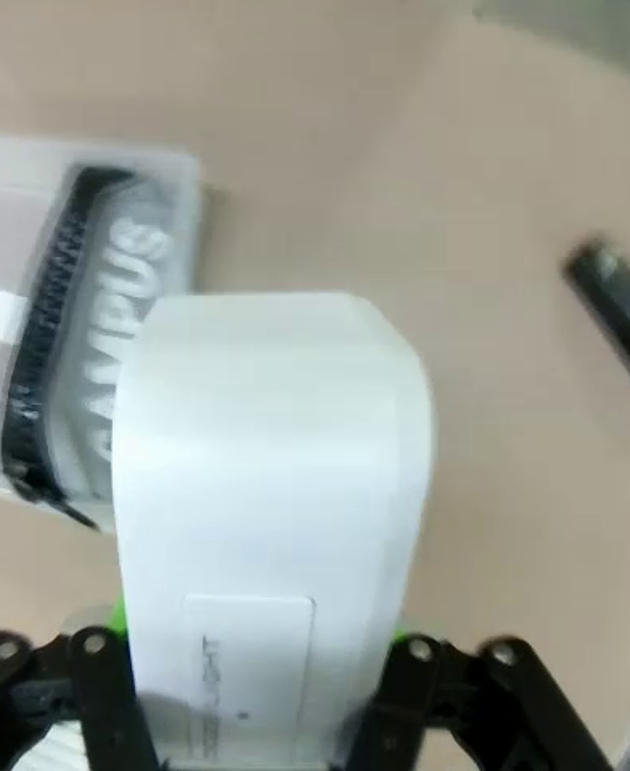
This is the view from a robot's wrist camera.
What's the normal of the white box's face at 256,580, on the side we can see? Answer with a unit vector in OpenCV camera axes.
[0.13, 0.26, -0.96]
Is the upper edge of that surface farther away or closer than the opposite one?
closer
